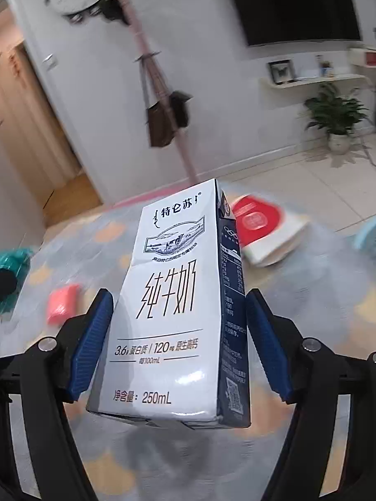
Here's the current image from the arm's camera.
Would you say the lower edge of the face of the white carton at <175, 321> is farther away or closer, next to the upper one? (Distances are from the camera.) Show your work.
Normal (right, down, forward): (-0.42, -0.64, -0.65)
Result: Closer.
